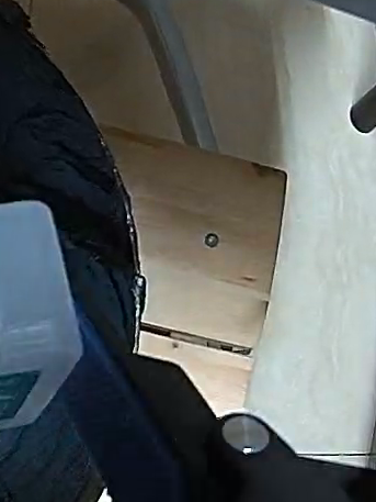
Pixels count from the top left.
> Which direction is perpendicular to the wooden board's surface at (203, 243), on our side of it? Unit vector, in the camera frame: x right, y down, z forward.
x=0.31, y=-0.18, z=-0.93
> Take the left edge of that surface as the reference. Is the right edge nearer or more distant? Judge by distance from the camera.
more distant
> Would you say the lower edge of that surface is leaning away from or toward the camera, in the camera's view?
toward the camera
